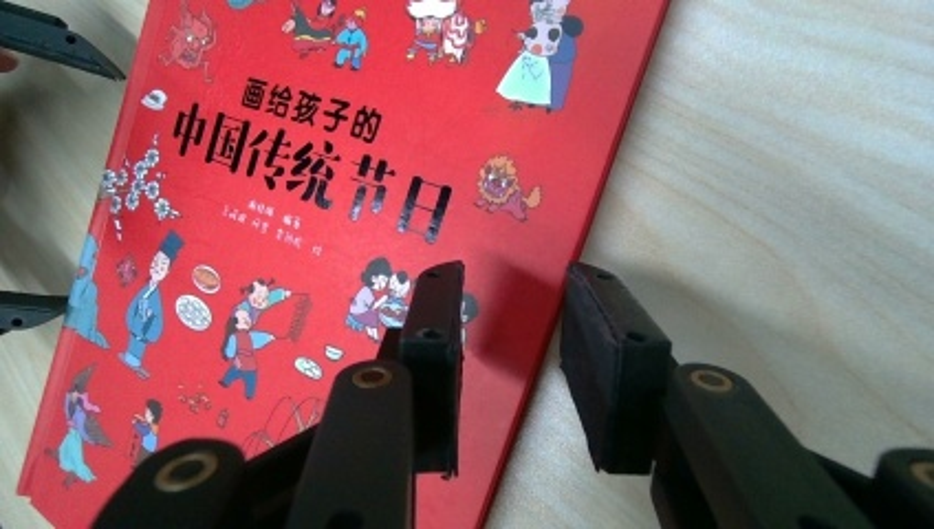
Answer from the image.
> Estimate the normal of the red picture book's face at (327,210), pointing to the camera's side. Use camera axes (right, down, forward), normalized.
x=-0.34, y=-0.01, z=-0.94
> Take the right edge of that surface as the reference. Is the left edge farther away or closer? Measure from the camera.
Farther away
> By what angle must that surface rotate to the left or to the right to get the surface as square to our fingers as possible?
Turn it 21 deg right
